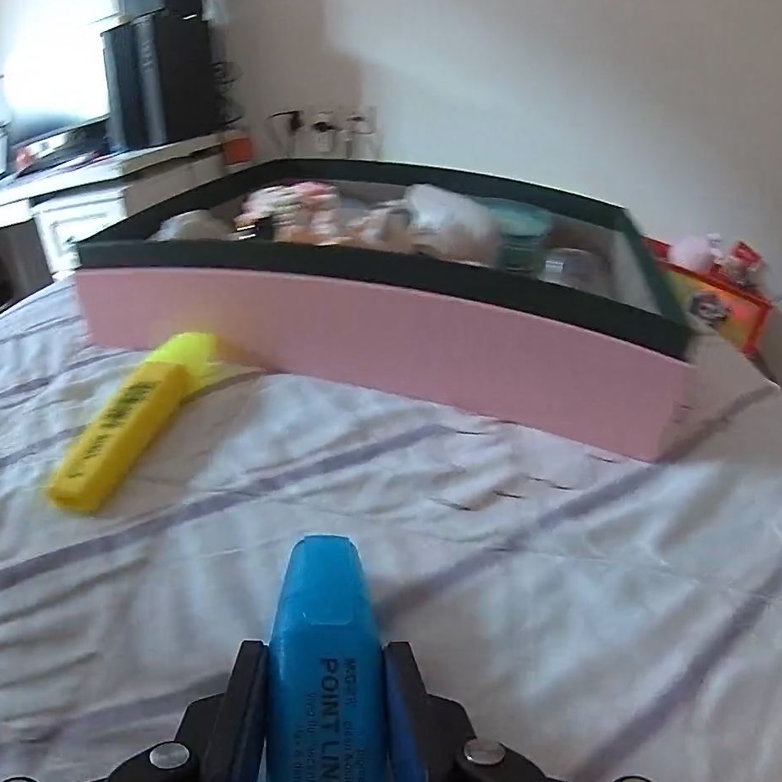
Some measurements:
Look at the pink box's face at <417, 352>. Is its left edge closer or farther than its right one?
Farther

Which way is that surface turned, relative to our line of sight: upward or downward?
Downward

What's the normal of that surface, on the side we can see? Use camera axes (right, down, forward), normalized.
x=-0.29, y=0.50, z=-0.81

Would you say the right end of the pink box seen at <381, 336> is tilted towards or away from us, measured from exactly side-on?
Towards us

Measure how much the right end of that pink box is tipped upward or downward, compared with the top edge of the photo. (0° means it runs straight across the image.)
Downward by 12 deg

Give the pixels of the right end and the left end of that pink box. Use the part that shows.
<678, 425> and <72, 296>

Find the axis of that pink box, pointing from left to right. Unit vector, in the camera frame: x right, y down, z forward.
x=0.95, y=0.23, z=-0.20

